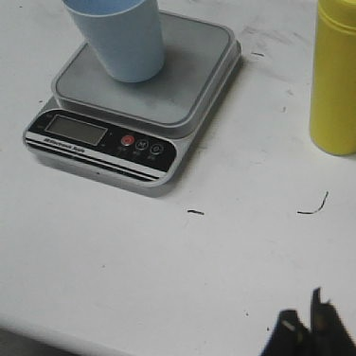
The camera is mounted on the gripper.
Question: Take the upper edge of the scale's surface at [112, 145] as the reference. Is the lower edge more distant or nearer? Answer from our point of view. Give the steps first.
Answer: Normal (right, down, forward): x=-0.24, y=-0.47, z=-0.85
Result: nearer

